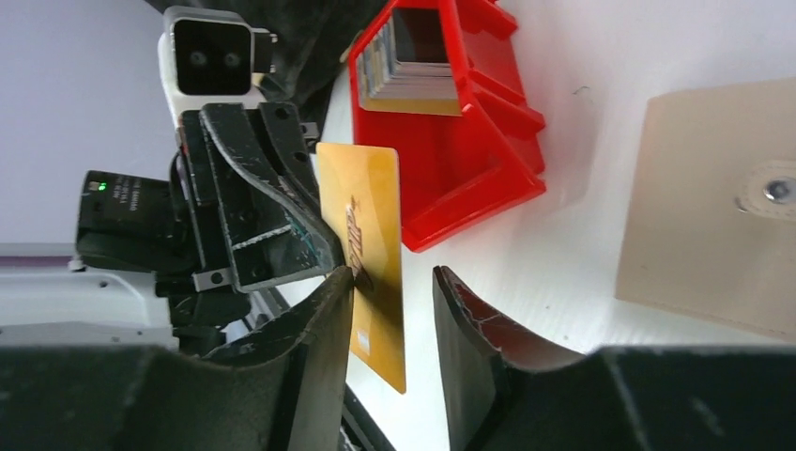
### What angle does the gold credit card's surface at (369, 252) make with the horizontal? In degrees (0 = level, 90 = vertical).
19 degrees

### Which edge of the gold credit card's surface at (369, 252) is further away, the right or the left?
the left edge

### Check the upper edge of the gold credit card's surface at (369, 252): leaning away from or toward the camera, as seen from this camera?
toward the camera

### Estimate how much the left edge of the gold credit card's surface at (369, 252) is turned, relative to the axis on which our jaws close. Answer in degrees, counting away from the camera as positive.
54

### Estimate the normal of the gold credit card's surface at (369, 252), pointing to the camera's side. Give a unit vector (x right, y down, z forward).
x=-0.81, y=0.17, z=-0.57

